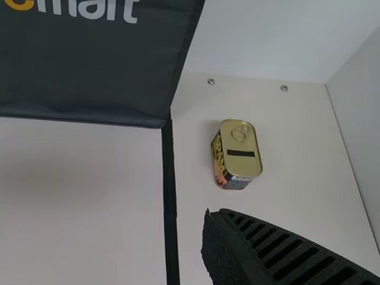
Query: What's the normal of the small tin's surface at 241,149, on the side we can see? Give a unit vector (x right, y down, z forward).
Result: [0.23, -0.58, -0.78]
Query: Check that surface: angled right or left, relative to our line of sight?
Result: right
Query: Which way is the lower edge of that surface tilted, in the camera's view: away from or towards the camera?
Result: towards
